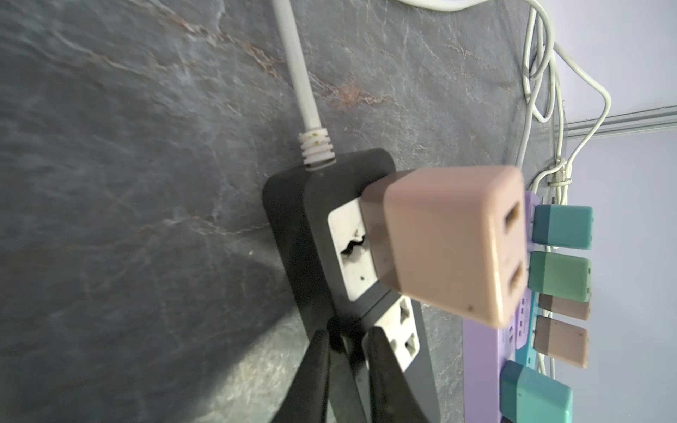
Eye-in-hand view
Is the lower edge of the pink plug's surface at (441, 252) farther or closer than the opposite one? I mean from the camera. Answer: Farther.
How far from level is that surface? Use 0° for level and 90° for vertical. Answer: 89°.
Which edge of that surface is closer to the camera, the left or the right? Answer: Right.
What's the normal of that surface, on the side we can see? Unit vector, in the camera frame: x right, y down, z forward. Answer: x=-0.72, y=0.38, z=-0.58
